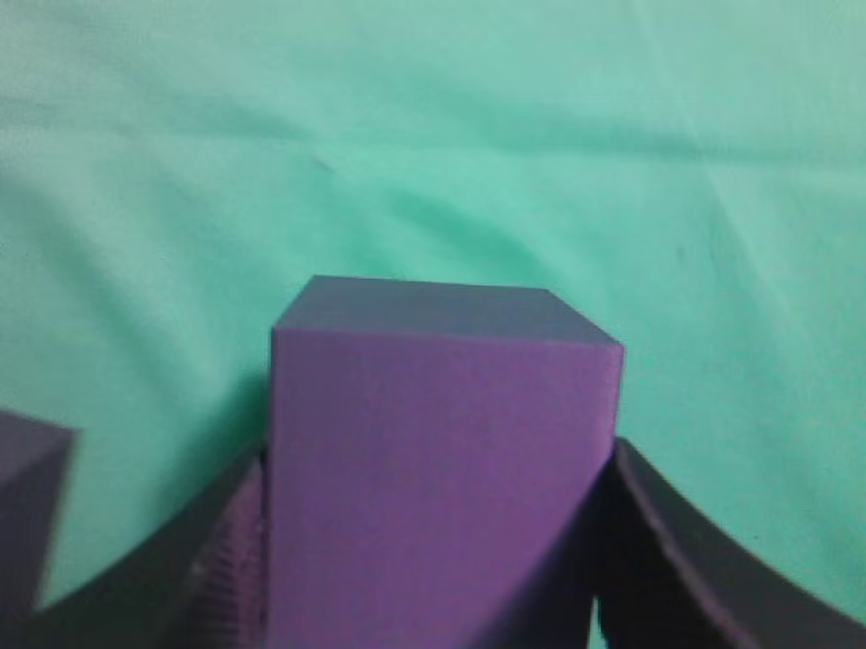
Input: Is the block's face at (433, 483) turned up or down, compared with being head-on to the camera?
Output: Down.
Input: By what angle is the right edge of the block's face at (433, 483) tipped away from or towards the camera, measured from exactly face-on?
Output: Away by 4 deg.
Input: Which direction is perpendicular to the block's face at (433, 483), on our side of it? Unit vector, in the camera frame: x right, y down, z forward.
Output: (0.06, 0.17, -0.98)
